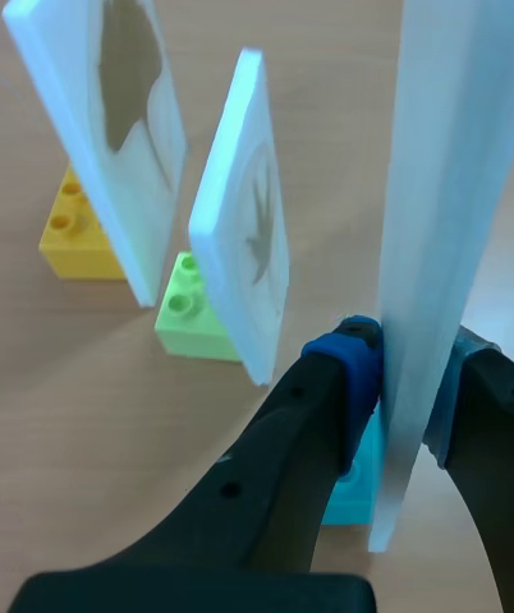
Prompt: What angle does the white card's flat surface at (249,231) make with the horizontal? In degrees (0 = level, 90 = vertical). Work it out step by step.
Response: Normal (right, down, forward): x=0.97, y=0.10, z=-0.21
Up: x=-0.06, y=-0.51, z=-0.86
Result: 86°

